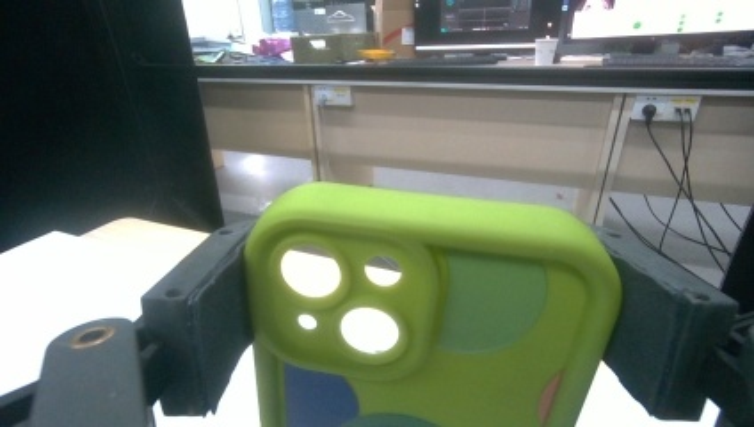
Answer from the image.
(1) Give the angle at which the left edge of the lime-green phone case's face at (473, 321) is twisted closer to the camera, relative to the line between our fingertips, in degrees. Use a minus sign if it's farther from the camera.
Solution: -6
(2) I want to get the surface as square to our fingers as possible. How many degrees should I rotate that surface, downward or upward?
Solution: turn it 1° down
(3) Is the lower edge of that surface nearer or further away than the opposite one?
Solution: further away
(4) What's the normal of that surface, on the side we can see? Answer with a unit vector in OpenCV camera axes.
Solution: (-0.10, 0.29, -0.95)
